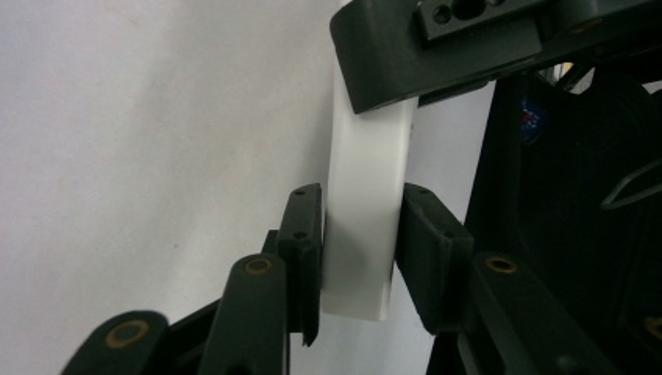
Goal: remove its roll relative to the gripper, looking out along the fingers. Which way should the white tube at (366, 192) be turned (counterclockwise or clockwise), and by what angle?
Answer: Turn it 7° counterclockwise.
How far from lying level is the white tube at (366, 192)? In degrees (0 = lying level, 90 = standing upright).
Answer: 17°.
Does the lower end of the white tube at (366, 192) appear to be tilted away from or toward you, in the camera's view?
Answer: Away from me.
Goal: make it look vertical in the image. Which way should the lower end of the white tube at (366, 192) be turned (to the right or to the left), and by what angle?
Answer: Turn it 8° to the right.
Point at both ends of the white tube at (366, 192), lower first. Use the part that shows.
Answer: (347, 316) and (384, 67)
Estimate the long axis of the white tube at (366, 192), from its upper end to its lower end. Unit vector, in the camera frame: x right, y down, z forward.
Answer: [-0.12, 0.96, 0.25]
